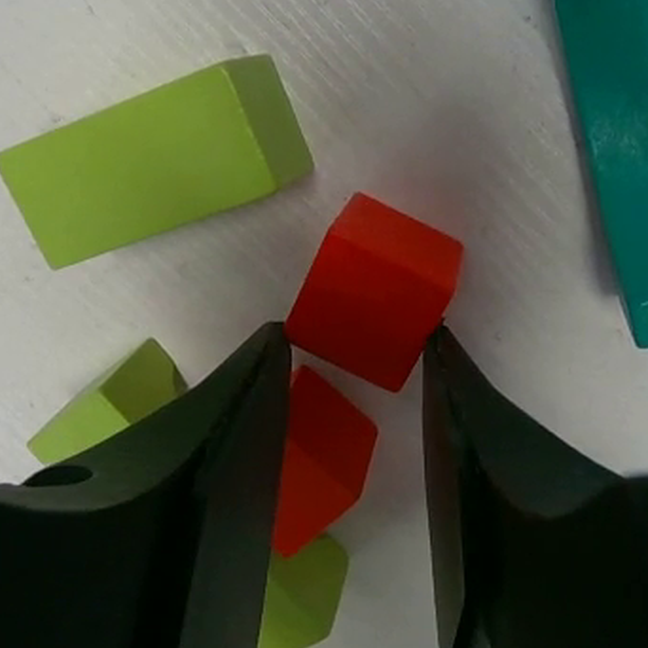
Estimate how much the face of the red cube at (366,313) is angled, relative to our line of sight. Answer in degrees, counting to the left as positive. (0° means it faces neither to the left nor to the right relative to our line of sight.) 10
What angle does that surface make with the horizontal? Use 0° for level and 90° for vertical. 4°.
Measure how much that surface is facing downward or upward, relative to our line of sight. 21° down.
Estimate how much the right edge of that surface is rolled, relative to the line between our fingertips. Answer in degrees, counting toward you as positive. 8
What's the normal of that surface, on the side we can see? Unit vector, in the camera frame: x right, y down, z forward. (-0.22, 0.36, -0.91)
